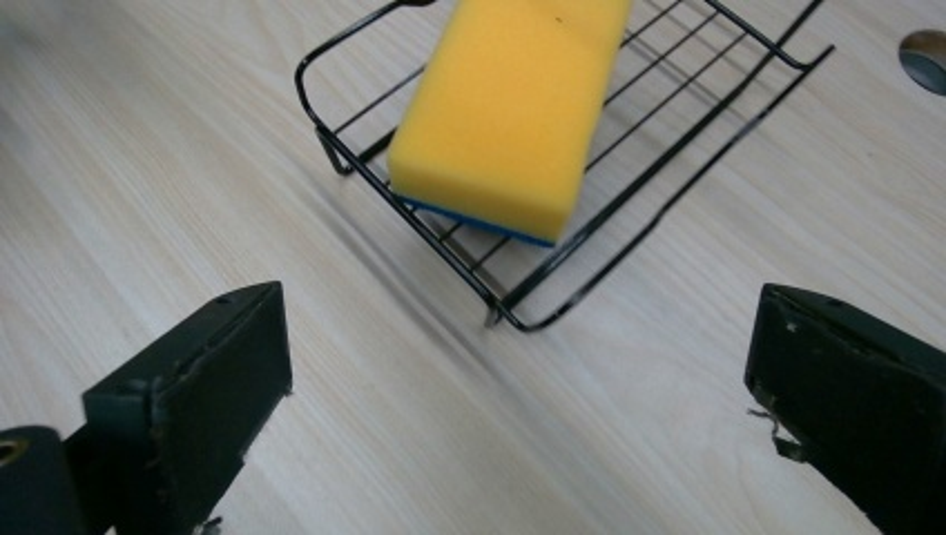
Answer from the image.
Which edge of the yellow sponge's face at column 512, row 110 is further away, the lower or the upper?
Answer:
upper
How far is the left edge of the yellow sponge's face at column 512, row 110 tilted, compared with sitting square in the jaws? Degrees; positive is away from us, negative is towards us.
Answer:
-1
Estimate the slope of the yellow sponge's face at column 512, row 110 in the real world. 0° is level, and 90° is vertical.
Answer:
0 deg
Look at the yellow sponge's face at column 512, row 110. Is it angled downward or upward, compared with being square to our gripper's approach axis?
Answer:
up
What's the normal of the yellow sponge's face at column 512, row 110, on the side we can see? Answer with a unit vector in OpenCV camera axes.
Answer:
x=0.02, y=-0.34, z=-0.94
